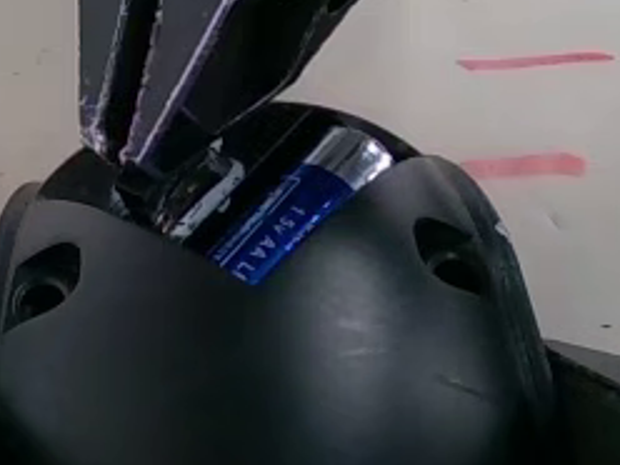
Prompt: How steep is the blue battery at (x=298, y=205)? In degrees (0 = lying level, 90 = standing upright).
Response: 3 degrees.

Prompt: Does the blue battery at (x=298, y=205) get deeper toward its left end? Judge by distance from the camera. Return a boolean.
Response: False

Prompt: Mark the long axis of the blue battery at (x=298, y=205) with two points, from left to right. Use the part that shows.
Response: (x=228, y=274) and (x=370, y=135)

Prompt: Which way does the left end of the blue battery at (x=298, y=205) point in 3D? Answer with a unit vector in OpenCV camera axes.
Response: [-0.63, 0.63, -0.44]

